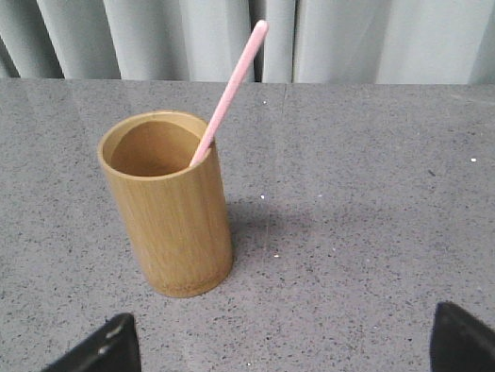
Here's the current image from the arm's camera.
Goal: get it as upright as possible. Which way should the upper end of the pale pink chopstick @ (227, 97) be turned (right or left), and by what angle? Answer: Turn it 28 deg left
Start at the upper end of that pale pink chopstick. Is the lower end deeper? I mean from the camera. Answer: Yes
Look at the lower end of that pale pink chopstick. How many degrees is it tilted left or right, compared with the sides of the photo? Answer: 26 deg left
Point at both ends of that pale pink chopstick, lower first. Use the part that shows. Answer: (192, 168) and (265, 21)
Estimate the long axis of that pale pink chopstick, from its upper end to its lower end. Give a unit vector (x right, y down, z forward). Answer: x=-0.41, y=0.65, z=0.63
